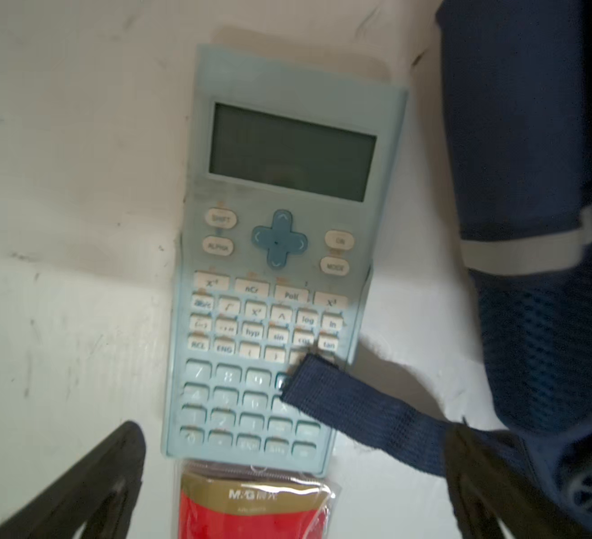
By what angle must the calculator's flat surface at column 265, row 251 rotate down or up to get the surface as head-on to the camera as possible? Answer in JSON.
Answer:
{"turn": "up", "degrees": 12}
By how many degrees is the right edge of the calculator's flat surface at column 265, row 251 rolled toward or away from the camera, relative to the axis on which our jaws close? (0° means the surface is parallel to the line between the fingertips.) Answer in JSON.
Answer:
{"direction": "away", "degrees": 3}
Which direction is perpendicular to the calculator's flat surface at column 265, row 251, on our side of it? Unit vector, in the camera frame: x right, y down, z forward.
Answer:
(0.06, 0.26, -0.96)
